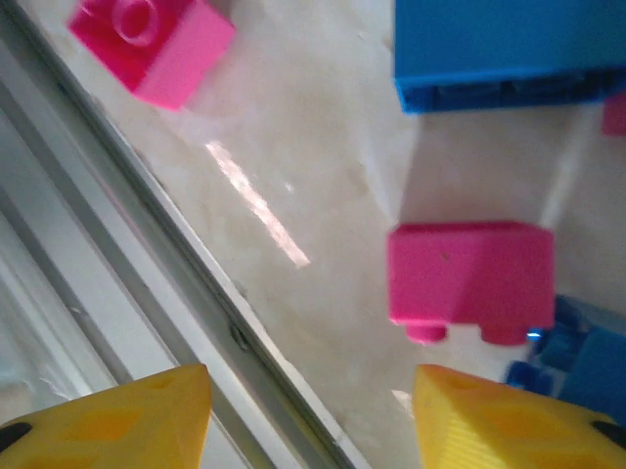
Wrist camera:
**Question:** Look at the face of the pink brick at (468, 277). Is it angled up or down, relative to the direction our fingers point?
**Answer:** up

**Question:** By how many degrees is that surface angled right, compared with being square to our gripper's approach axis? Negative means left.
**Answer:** -17

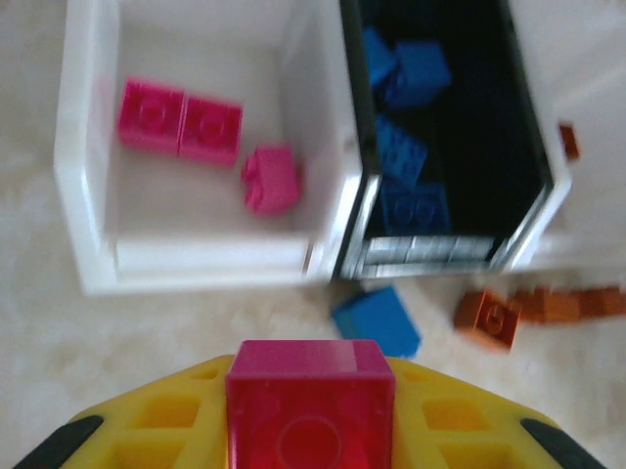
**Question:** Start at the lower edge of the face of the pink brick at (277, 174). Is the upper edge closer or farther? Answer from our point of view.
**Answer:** farther

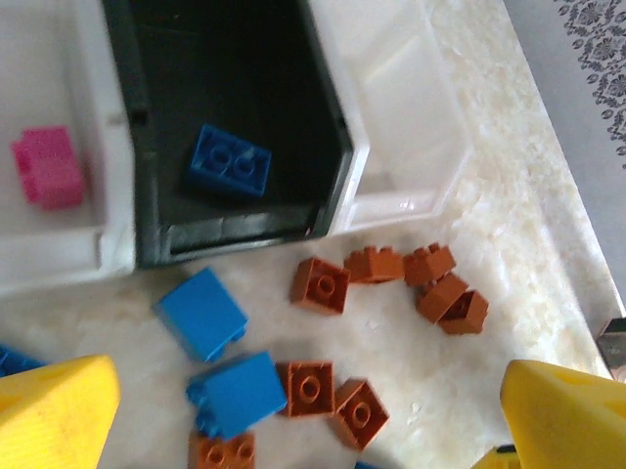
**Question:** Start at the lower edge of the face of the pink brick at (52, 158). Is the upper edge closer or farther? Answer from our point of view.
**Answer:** farther

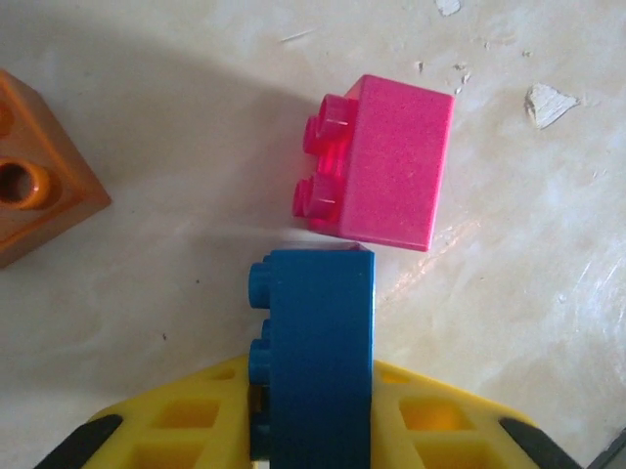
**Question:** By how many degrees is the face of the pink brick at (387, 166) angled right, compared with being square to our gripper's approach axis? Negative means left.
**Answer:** 11

